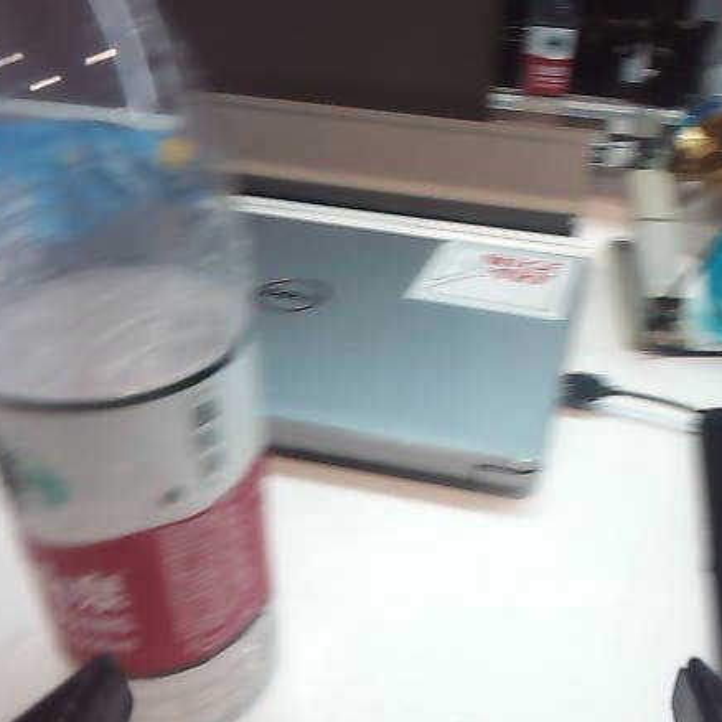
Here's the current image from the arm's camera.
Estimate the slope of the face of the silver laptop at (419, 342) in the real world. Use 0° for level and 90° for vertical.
0°
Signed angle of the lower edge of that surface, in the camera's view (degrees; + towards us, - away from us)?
60
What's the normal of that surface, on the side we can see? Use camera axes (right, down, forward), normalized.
(-0.03, -0.85, -0.52)
